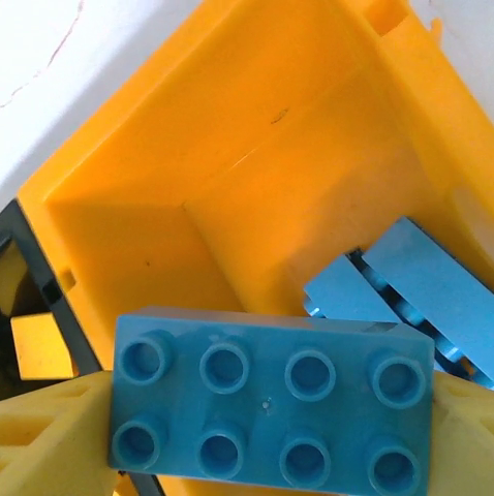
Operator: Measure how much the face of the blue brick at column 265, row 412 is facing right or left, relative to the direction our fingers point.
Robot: Left by 5 degrees.
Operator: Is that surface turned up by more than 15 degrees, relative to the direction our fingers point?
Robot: Yes.
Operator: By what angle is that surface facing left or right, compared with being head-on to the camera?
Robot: Left by 5 degrees.
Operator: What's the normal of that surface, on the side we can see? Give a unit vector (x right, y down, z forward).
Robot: x=-0.12, y=-0.04, z=-0.99
